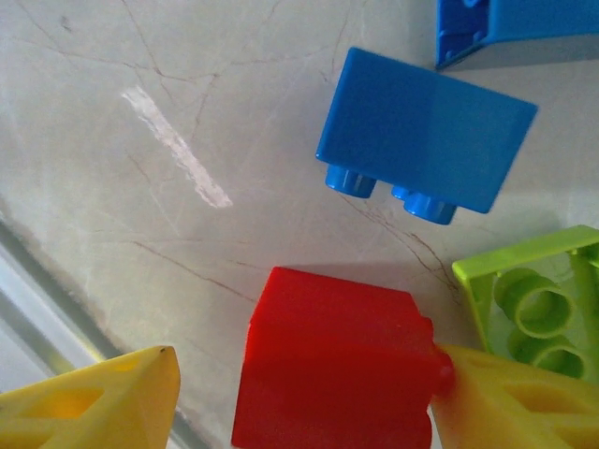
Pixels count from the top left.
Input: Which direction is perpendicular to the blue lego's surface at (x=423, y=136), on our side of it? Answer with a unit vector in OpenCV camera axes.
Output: (-0.12, 0.26, -0.96)
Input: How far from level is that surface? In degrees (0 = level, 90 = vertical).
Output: 2 degrees
